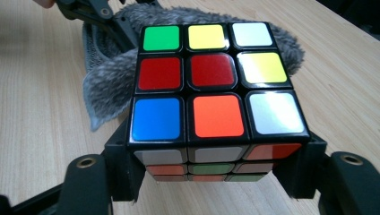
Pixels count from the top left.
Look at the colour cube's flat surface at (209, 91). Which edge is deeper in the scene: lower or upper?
upper
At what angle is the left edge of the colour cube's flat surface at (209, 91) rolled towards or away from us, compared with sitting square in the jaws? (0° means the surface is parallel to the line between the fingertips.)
2 deg away
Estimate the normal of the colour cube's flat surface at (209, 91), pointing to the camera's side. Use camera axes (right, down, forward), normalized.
(-0.03, -0.45, -0.89)
